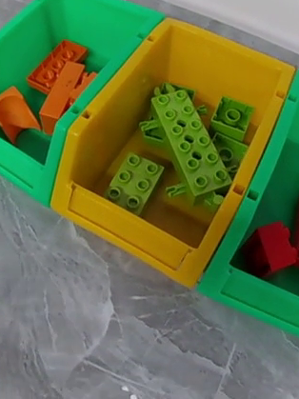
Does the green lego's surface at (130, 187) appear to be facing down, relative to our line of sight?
no

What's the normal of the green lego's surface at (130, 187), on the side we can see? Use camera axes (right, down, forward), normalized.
[-0.01, -0.38, -0.93]

